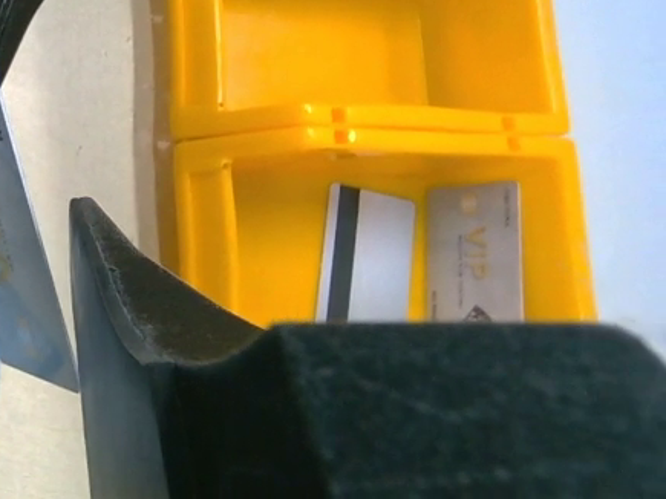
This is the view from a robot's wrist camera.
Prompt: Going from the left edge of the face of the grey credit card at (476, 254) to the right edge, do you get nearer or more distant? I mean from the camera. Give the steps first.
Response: Normal (right, down, forward): [-0.74, -0.07, -0.66]
Result: nearer

